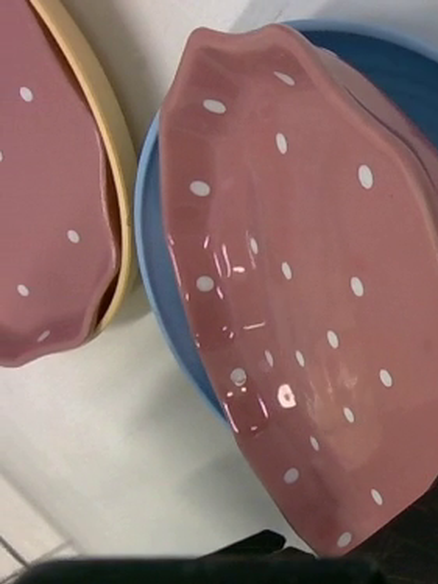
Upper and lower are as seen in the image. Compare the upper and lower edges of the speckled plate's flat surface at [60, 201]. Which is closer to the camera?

the upper edge

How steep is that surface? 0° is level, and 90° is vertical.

5 deg

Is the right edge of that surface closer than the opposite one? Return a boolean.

true

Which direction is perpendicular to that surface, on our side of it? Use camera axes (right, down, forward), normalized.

[-0.56, 0.36, -0.74]

